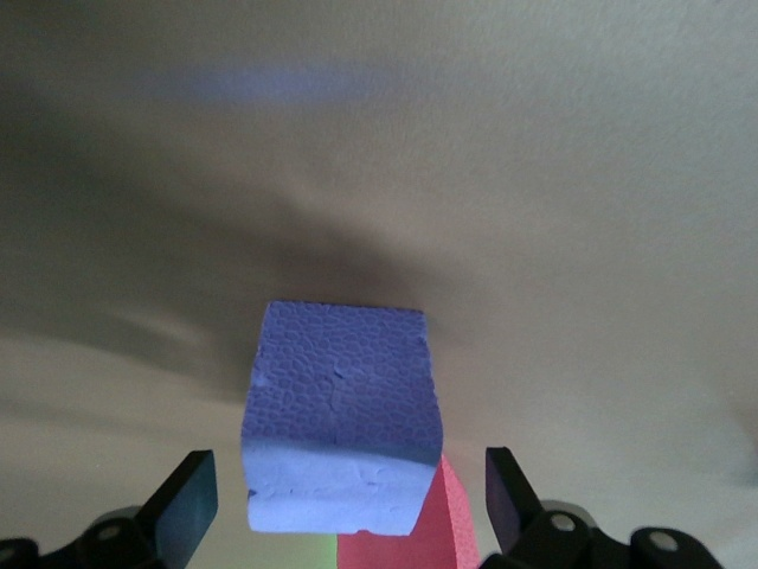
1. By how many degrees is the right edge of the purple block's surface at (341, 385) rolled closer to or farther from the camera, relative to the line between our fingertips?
8 deg farther
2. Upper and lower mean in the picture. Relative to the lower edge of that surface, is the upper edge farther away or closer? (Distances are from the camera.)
Farther away
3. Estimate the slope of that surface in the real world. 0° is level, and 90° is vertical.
88 deg
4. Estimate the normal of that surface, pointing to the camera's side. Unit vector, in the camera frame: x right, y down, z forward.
[0.12, -0.73, -0.67]
